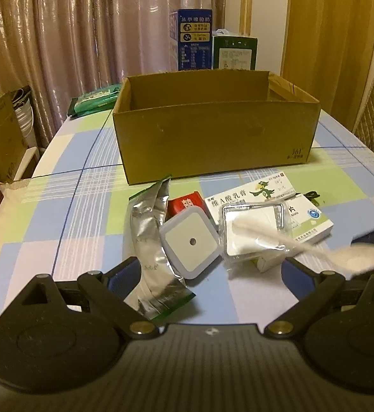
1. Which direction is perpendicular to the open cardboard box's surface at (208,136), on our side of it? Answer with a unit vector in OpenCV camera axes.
[0.17, 0.70, -0.69]
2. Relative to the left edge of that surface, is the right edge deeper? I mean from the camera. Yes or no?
Yes.
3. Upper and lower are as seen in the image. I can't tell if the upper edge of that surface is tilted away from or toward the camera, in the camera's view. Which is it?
Toward.
